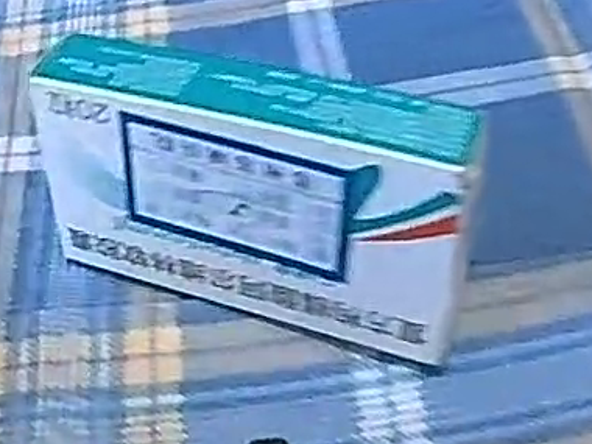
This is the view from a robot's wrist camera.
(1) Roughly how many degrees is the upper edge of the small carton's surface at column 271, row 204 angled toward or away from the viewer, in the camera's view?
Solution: 40 degrees toward
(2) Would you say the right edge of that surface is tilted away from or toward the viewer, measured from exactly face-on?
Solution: toward
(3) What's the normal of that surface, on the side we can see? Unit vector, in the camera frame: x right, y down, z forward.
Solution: x=-0.36, y=0.60, z=-0.71
